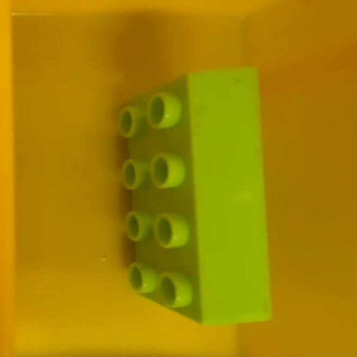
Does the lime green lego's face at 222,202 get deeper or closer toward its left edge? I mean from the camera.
closer
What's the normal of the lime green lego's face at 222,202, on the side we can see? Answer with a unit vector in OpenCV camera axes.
(0.56, -0.01, -0.83)
